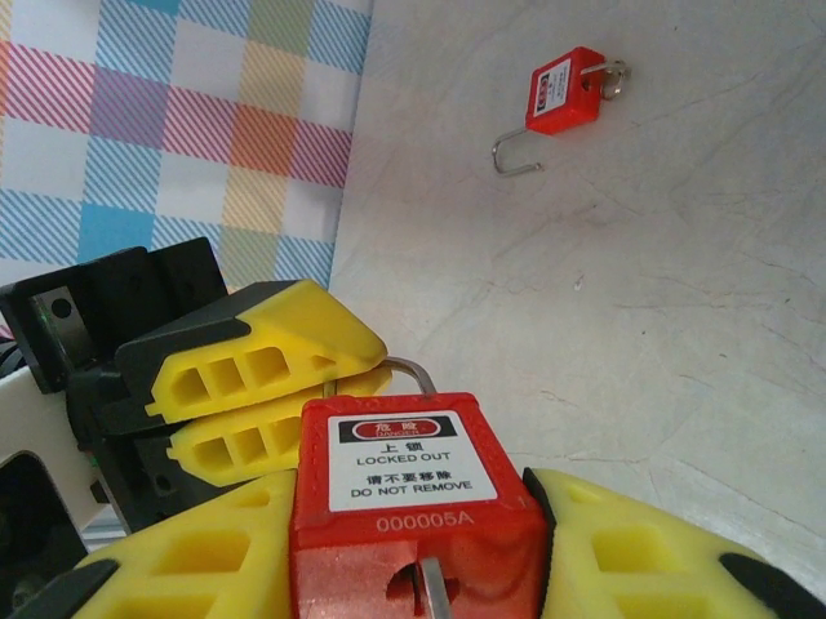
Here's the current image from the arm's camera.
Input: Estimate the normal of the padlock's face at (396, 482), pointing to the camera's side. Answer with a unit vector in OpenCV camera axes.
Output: [0.02, -0.93, -0.36]
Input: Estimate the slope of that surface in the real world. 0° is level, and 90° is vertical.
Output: 76 deg.
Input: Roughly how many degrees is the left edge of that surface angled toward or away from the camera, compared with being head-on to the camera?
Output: 0 deg.
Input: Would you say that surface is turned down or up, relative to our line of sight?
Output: Up.
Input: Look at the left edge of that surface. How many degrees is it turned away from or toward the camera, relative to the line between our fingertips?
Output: 2 deg toward the camera.
